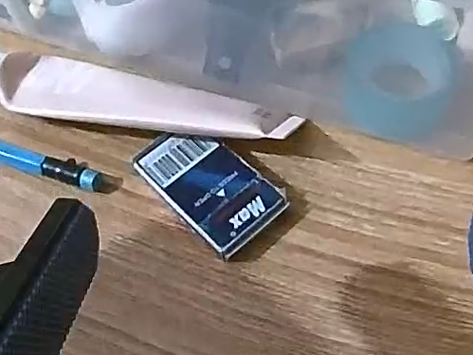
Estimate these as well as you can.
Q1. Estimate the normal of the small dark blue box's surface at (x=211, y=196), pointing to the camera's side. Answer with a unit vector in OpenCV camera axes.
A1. [-0.13, -0.53, -0.84]

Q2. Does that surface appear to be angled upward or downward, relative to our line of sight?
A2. Up.

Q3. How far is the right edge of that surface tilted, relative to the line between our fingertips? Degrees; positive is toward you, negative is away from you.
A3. 4

